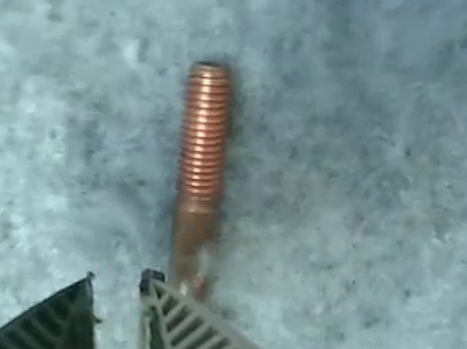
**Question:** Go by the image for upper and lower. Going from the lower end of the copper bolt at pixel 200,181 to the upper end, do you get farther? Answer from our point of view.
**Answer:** nope

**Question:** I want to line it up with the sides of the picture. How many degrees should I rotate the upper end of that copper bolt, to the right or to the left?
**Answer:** turn it 6 degrees left

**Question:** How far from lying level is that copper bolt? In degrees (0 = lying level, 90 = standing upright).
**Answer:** 0 degrees

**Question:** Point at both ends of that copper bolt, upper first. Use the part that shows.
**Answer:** 212,64 and 189,298

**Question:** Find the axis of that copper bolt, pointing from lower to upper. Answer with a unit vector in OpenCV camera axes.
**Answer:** (0.11, -0.91, -0.41)

